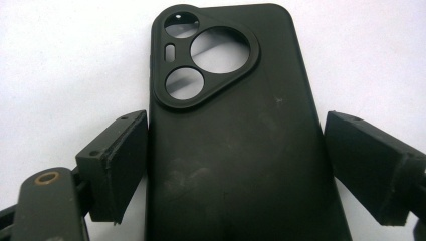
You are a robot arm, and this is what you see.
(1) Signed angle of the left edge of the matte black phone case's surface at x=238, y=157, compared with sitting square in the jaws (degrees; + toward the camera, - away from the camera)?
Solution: -2
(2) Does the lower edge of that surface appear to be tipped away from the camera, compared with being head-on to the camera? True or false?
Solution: False.
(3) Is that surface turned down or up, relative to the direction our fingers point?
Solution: Up.
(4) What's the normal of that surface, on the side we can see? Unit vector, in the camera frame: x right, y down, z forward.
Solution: x=-0.03, y=-0.33, z=-0.94
